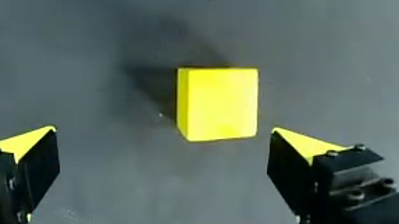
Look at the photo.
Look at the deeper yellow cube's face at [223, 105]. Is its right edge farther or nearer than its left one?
farther

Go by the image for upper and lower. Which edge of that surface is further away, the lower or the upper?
lower

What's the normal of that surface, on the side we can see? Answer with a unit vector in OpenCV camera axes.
(0.22, 0.17, -0.96)

